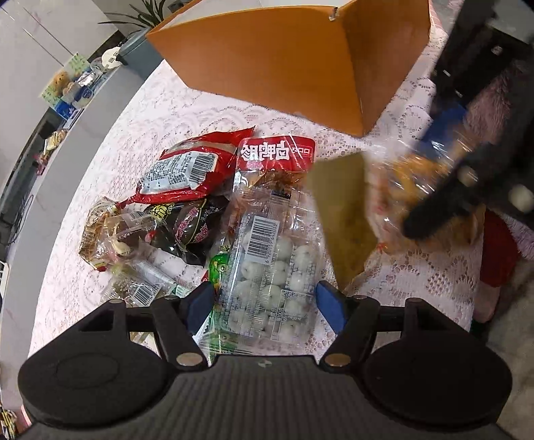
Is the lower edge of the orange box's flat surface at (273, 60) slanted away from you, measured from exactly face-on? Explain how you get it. Normal (right, down, forward): x=-0.61, y=0.78, z=-0.10
Result: Yep
